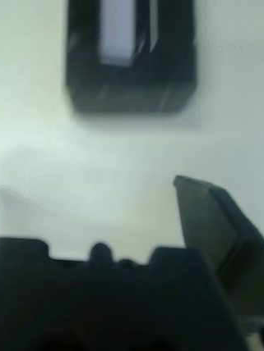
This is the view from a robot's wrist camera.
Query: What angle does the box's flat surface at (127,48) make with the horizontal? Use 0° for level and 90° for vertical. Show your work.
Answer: Normal (right, down, forward): (0.12, -0.17, -0.98)
Up: (0.10, -0.17, -0.98)
Result: 1 degree
